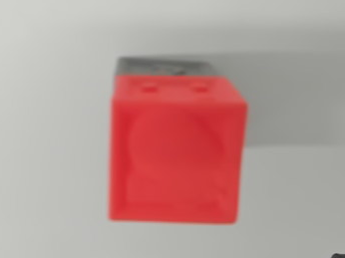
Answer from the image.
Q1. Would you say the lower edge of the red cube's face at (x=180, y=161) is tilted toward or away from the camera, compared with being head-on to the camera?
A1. away from the camera

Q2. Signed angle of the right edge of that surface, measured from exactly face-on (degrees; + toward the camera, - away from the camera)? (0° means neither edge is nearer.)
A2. -5

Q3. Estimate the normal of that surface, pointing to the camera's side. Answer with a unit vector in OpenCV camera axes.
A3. x=0.06, y=0.29, z=-0.96

